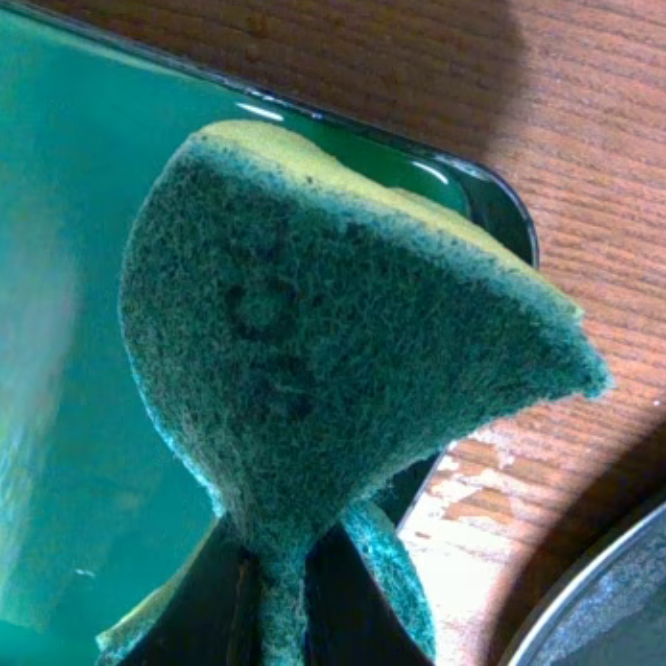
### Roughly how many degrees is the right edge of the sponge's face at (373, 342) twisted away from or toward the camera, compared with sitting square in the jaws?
1° away

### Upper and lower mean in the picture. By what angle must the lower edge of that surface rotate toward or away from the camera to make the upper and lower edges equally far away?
Turn it 14° toward the camera

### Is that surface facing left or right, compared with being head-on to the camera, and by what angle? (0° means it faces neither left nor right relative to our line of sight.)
10° right

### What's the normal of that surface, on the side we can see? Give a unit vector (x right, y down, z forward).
(0.10, 0.22, -0.97)

